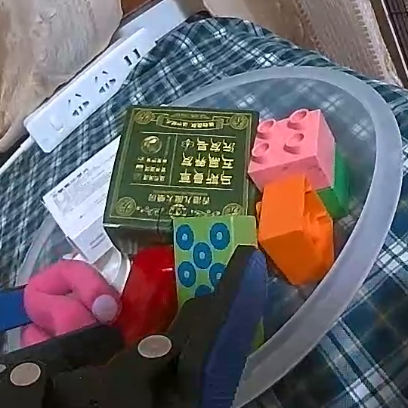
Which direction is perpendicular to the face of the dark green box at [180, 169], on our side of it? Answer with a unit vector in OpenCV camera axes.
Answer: (-0.08, -0.47, -0.88)
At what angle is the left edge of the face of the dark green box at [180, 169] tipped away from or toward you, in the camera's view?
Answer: 8 degrees away
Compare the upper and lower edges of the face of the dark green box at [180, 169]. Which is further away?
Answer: upper
